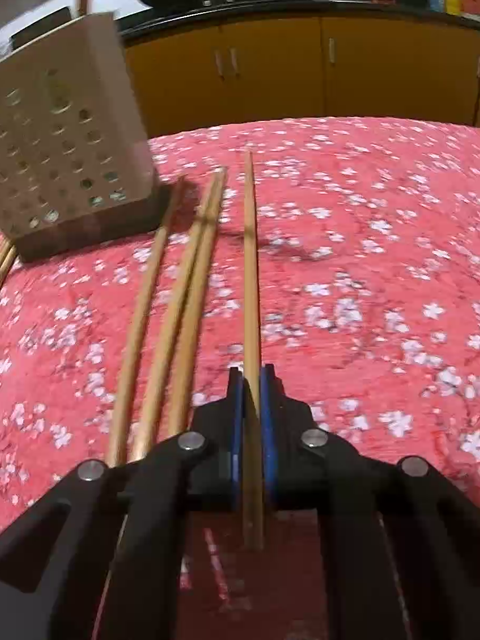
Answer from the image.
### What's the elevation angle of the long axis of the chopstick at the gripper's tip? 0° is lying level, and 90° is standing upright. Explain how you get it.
Ends: upper <249, 149>; lower <255, 549>
Axis, lower to upper (right, down, forward): (0.01, -0.81, 0.59)
Up: (-0.15, -0.56, -0.81)
Result: 2 deg

